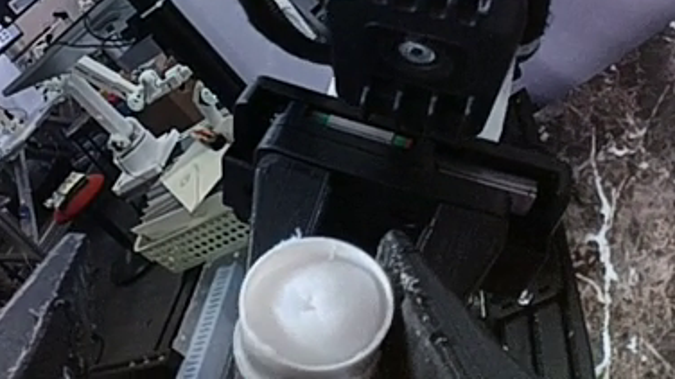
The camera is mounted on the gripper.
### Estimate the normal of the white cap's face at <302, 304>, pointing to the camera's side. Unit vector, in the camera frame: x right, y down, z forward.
[0.13, -0.27, -0.95]

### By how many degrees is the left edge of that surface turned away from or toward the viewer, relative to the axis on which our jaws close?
1° away

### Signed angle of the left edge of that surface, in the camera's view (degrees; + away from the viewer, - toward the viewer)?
-5

